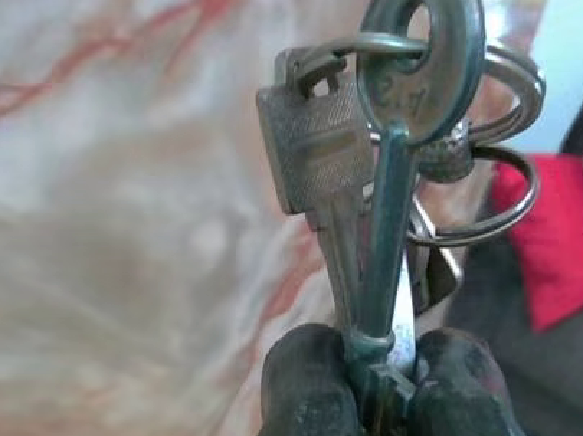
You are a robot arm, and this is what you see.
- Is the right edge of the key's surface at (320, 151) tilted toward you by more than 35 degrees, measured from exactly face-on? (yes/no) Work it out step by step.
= Normal (right, down, forward): (-0.29, 0.03, -0.96)
Result: No.
